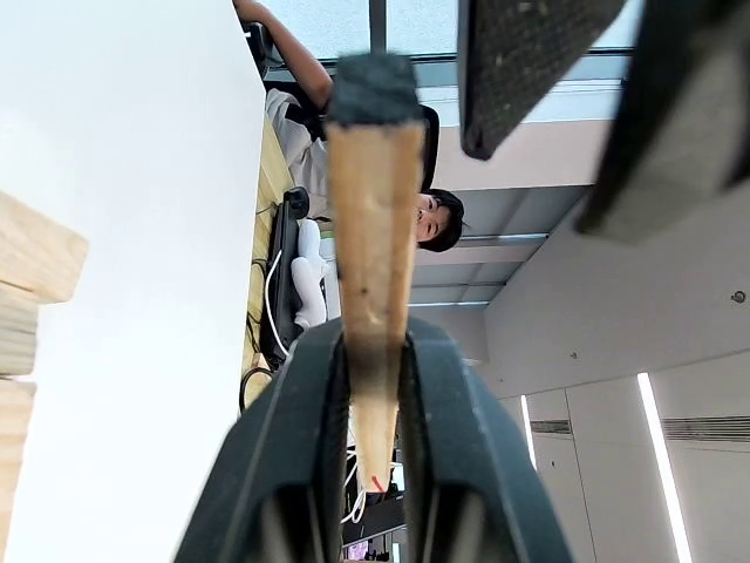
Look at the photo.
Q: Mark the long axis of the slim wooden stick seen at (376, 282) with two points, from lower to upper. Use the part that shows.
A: (375, 492) and (377, 55)
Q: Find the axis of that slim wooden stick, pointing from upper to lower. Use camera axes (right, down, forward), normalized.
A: (0.00, 0.80, 0.59)
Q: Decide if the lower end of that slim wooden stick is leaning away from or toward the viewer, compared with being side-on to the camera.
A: Away
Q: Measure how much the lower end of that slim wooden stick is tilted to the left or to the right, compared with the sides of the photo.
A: 0°
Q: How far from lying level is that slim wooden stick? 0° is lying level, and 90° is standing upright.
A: 2°
